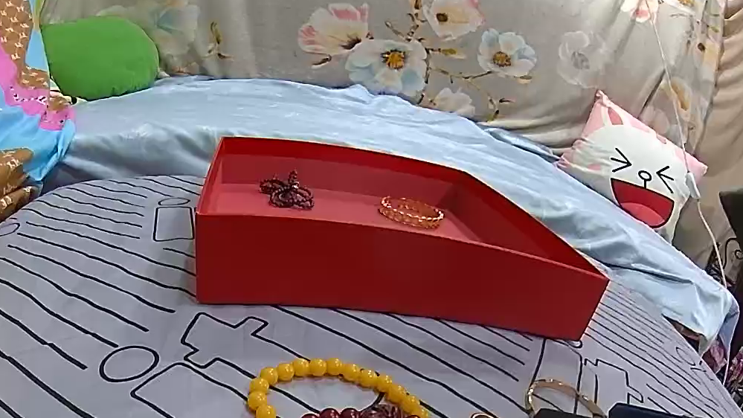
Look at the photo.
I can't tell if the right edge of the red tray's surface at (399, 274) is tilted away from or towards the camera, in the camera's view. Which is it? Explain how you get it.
Normal (right, down, forward): [0.23, 0.34, -0.91]
Result: away

